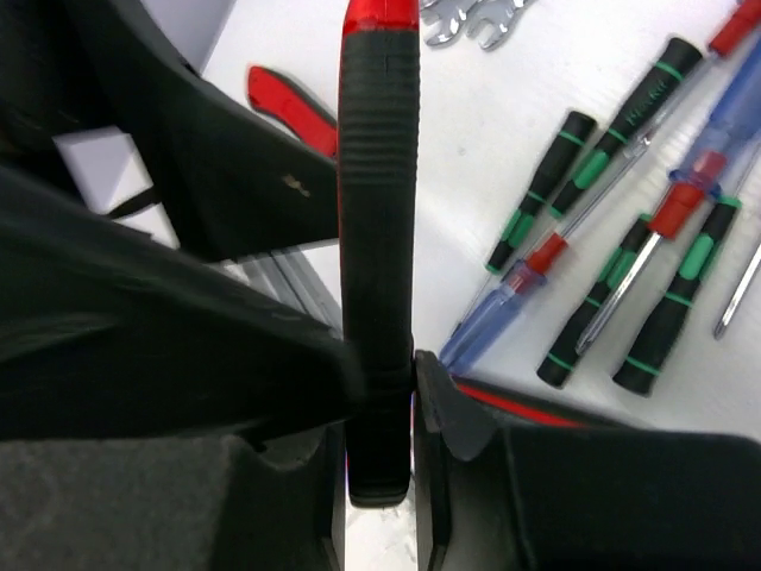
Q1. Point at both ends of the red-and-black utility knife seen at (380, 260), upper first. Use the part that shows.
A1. (375, 0) and (385, 506)

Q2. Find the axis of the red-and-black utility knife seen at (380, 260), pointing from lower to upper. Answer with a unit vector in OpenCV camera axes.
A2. x=-0.02, y=-0.96, z=-0.27

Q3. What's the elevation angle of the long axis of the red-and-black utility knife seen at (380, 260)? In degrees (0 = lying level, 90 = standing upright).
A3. 18 degrees

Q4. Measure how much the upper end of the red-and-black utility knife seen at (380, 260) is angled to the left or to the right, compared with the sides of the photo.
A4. 1 degree left

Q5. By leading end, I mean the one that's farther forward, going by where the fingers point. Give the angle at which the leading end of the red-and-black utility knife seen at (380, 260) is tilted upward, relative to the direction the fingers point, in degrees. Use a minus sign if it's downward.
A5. 58

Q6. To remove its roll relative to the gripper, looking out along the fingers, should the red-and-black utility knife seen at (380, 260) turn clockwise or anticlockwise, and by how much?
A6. Turn it 1 degree clockwise

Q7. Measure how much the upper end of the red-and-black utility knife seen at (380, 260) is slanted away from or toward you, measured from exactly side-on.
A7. 16 degrees toward

